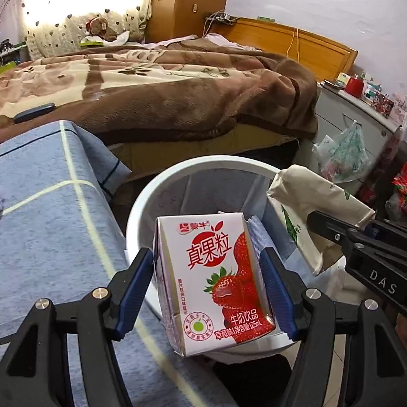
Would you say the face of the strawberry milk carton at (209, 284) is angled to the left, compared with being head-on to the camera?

nope

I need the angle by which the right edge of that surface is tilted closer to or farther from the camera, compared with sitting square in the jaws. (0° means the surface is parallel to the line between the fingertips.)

farther from the camera by 13°

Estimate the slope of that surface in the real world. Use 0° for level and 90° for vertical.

13°

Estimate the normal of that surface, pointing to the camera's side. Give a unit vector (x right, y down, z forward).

x=0.23, y=-0.47, z=-0.85

